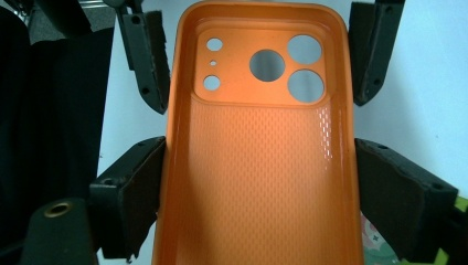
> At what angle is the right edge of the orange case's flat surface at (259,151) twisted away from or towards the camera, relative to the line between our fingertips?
towards by 2 deg
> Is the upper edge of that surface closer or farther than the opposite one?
farther
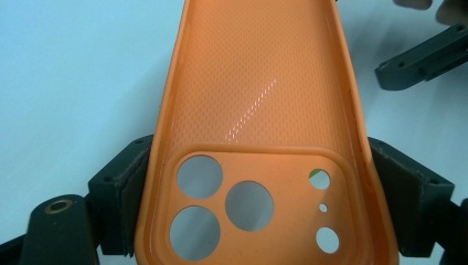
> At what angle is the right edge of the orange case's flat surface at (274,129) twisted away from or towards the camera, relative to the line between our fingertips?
0 deg
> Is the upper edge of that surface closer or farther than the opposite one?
farther
